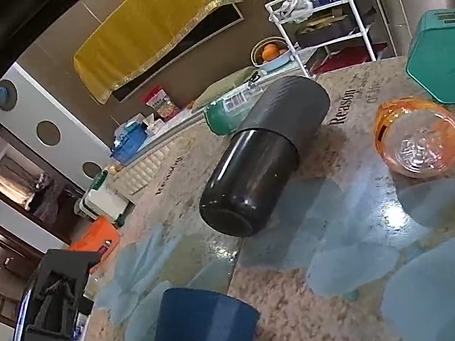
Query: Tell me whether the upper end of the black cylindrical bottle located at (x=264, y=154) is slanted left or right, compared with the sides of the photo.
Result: right
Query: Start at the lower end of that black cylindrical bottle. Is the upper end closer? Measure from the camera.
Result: no
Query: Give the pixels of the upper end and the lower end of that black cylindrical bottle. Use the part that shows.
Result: (x=312, y=80) and (x=223, y=233)
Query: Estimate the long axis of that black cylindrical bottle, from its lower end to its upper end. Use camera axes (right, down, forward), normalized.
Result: x=0.40, y=-0.79, z=0.46
